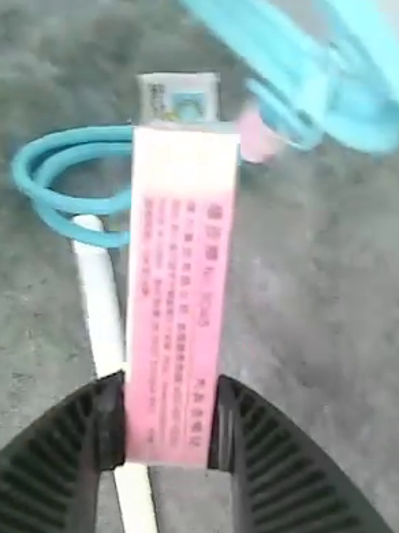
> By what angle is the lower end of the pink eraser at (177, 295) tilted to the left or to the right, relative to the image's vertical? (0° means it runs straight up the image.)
to the left by 4°
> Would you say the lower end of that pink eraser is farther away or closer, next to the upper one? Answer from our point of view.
farther away
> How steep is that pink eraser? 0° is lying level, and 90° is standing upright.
17°
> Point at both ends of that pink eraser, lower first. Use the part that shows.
(166, 465) and (188, 125)
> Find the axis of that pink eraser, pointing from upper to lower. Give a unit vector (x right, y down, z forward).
x=-0.07, y=0.96, z=0.27
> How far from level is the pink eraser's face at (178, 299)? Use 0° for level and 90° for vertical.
18°
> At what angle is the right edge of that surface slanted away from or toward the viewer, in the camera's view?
toward the viewer by 2°
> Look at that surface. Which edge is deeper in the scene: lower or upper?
the lower edge
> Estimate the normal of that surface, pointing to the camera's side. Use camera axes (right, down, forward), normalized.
x=0.00, y=0.26, z=-0.96
